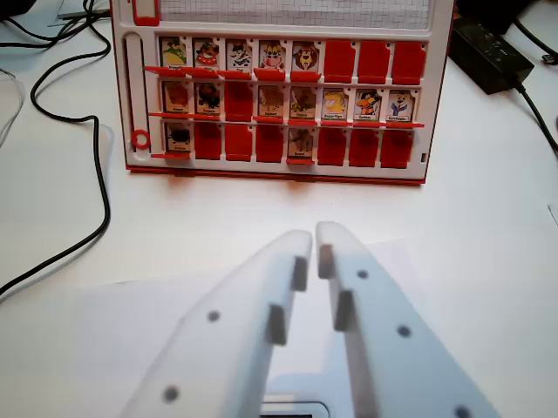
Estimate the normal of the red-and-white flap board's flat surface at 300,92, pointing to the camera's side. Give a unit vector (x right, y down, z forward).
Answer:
[-0.06, 0.32, -0.94]
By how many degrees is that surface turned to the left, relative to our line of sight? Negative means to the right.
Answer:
0
